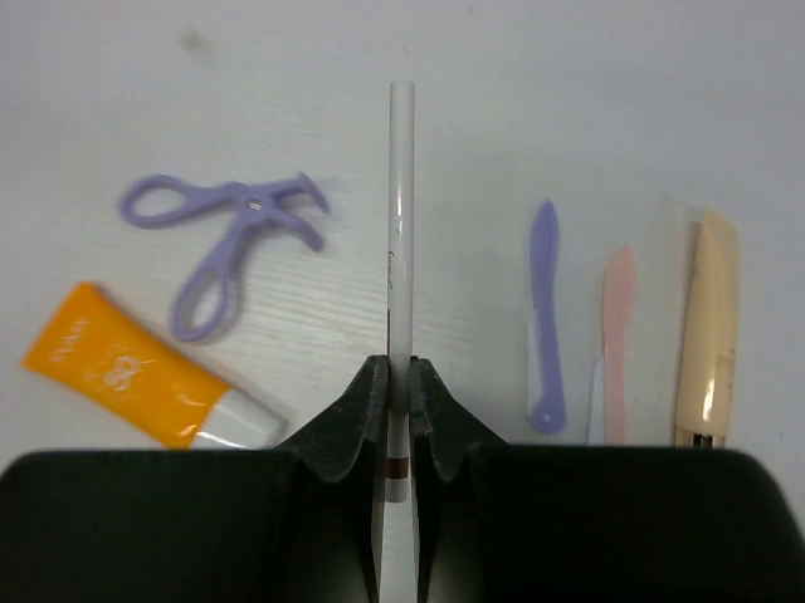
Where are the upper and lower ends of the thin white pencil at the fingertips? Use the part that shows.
(403, 82) and (397, 502)

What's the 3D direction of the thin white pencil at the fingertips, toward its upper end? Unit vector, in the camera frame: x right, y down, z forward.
[0.01, -0.99, 0.15]

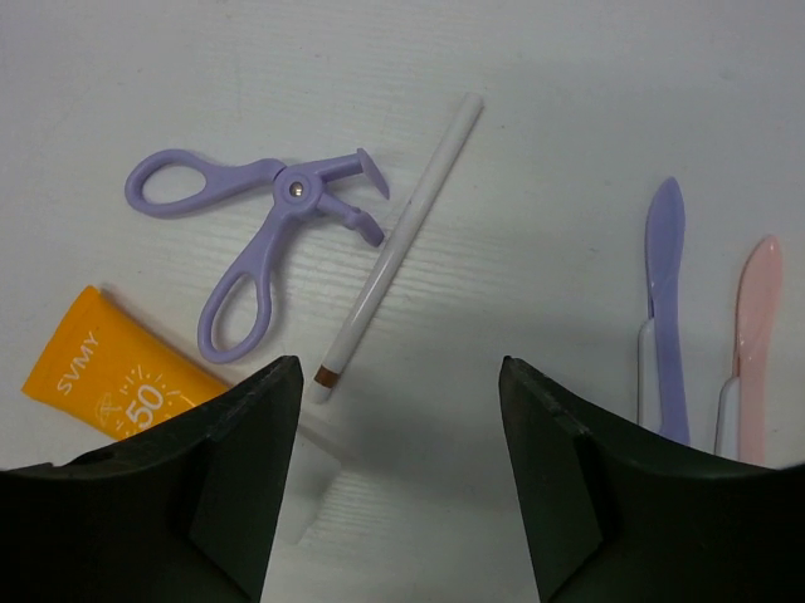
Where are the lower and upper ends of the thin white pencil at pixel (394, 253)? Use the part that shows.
(314, 403) and (479, 95)

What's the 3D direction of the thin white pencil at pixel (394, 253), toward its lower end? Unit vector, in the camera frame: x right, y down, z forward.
[-0.47, 0.88, 0.00]

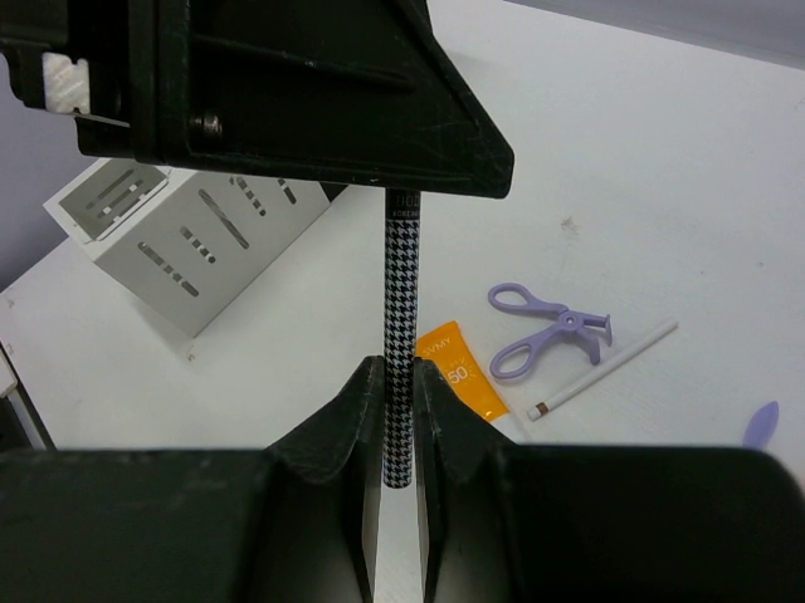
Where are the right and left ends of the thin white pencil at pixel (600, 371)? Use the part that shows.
(676, 321) and (530, 418)

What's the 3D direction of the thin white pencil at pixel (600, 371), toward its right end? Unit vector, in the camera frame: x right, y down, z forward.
[0.85, -0.53, 0.07]

